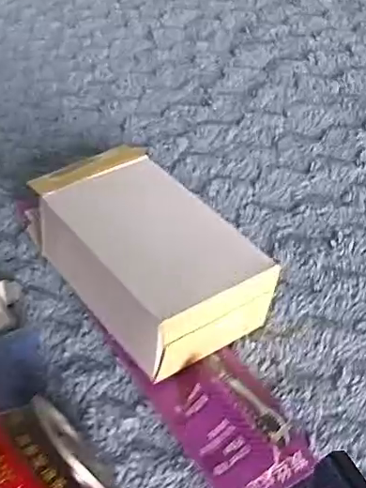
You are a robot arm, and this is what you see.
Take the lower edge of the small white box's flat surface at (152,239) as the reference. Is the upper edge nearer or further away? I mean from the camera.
Further away.
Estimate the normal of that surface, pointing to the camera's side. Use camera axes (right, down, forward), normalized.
x=0.03, y=-0.74, z=-0.67
